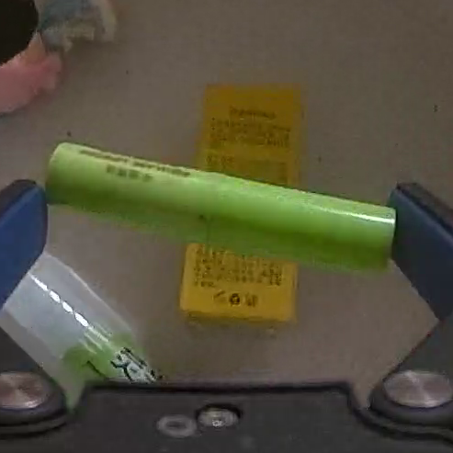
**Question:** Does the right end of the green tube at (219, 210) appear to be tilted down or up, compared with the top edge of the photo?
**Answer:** down

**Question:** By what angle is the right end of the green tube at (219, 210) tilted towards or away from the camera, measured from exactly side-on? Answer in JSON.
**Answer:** {"direction": "towards", "degrees": 3}

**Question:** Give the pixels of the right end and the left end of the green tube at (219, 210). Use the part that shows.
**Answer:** (391, 245) and (48, 167)

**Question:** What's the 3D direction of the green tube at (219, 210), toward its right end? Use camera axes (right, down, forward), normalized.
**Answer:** [0.97, 0.22, -0.04]

